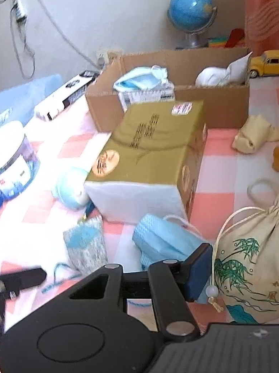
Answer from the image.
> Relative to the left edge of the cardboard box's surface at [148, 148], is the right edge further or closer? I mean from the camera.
closer
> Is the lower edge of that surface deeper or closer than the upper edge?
closer
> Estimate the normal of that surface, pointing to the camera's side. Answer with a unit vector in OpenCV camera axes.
x=-0.29, y=-0.65, z=-0.70
